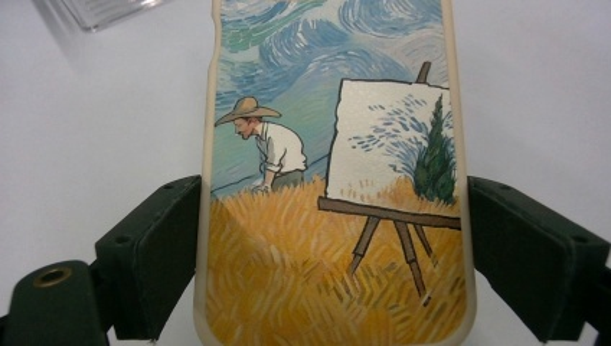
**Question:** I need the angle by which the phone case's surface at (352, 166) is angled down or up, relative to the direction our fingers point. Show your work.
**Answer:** Normal (right, down, forward): (-0.04, -0.20, -0.98)
Fingers: (-0.01, -0.31, 0.95)
Result: 30 degrees up

